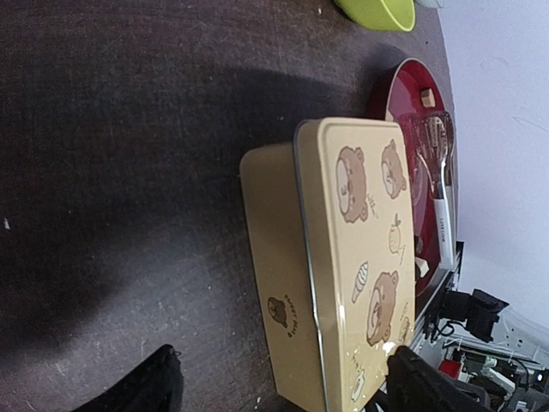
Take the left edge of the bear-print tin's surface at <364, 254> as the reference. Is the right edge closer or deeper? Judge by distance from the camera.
deeper
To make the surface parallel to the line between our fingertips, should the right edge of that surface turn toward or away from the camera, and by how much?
turn it 48° toward the camera
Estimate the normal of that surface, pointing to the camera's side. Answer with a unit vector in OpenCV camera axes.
[0.72, 0.01, -0.69]
